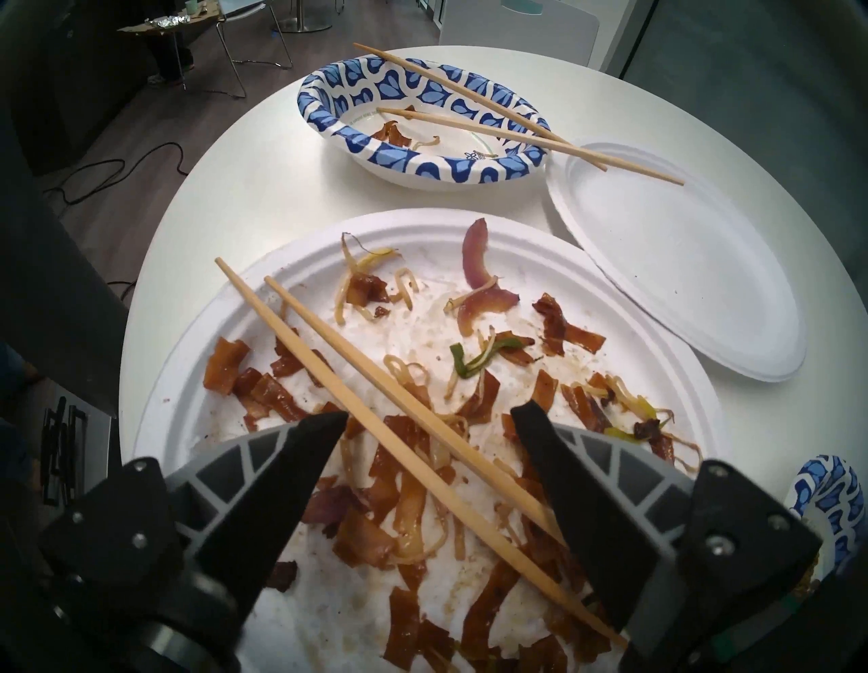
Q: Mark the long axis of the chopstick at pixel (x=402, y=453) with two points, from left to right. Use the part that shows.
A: (x=216, y=258) and (x=627, y=644)
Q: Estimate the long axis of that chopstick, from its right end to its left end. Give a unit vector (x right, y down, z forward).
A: x=-0.74, y=-0.65, z=0.20
